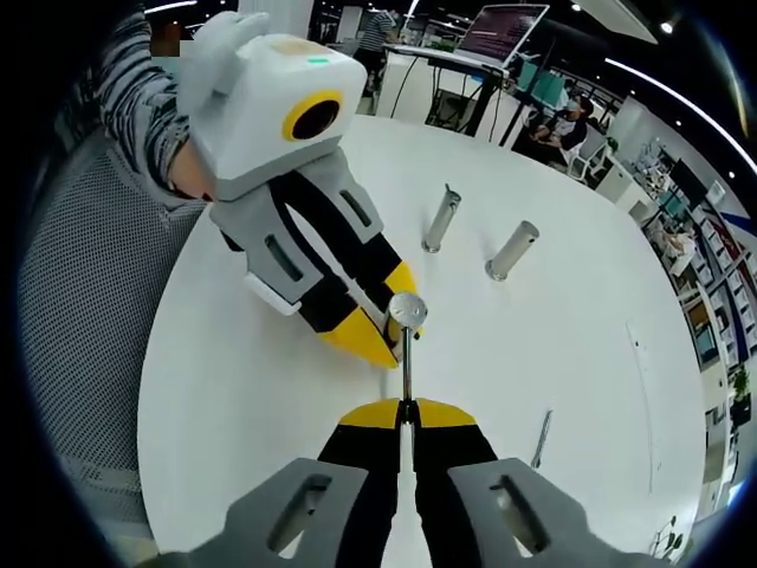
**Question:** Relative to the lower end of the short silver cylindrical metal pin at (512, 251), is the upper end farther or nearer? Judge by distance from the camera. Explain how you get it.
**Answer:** Ends: upper (533, 225); lower (490, 276)
Axis, lower to upper (right, down, forward): [0.17, -0.54, -0.82]
Result: Nearer

